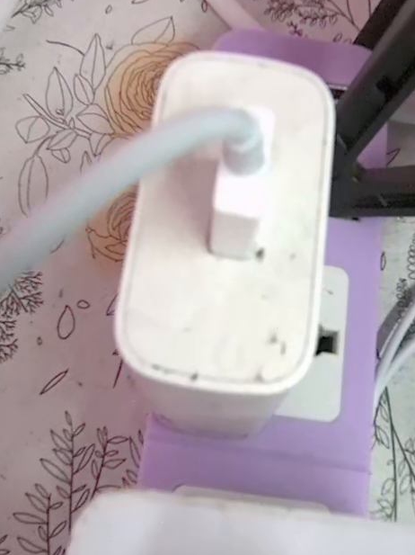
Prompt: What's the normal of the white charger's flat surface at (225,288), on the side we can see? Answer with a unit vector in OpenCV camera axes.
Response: [-0.06, -0.24, -0.97]

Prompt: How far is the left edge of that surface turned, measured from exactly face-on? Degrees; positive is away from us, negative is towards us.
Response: 2

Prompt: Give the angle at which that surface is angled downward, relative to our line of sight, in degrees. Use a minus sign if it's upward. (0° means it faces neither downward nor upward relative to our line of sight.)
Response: -13

